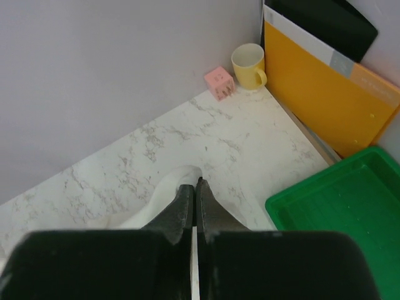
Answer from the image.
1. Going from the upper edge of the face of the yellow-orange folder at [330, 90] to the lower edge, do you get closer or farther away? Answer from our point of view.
Farther away.
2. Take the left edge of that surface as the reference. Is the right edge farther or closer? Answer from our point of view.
Closer.
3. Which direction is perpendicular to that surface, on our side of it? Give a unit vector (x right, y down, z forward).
[-0.85, 0.53, -0.09]
